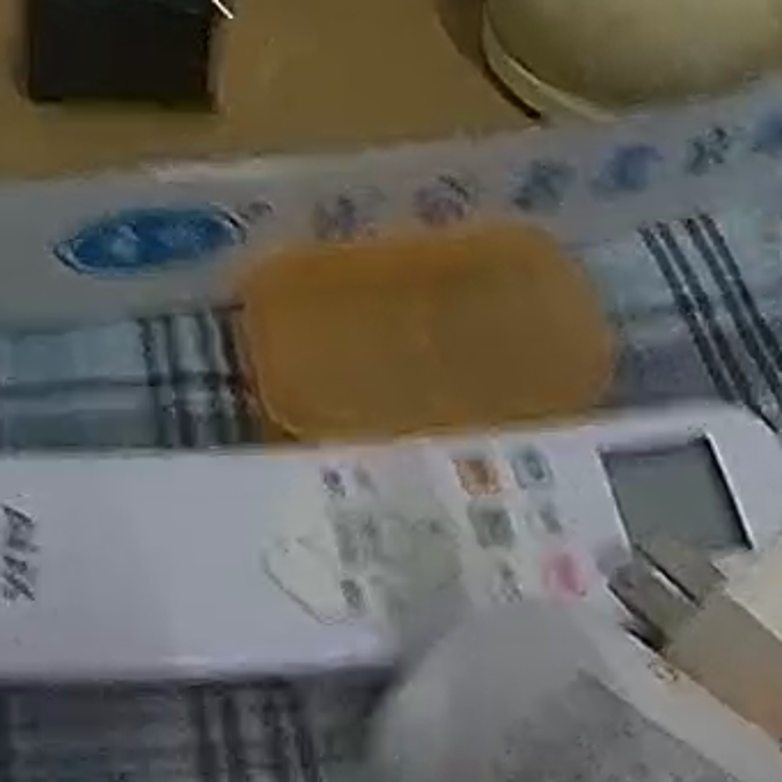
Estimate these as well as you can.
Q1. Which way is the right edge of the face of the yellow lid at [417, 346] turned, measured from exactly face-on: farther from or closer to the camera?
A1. farther from the camera

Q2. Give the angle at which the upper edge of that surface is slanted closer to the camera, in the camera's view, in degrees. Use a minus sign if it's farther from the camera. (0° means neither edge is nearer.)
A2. -35

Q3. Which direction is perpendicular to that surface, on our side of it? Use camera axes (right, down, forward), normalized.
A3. [0.20, -0.54, -0.82]

